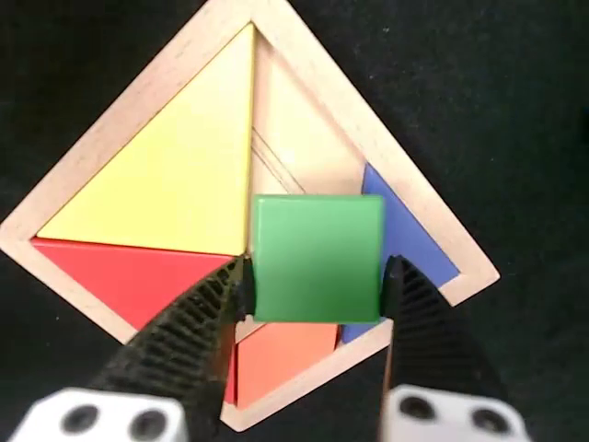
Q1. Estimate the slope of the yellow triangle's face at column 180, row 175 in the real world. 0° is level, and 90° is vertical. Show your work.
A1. Normal (right, down, forward): (-0.01, 0.42, -0.91)
Up: (-0.02, 0.43, -0.90)
Result: 1°

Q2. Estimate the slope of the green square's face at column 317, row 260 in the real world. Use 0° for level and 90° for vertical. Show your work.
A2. Normal (right, down, forward): (-0.07, 0.20, -0.98)
Up: (-0.02, 0.43, -0.90)
Result: 14°

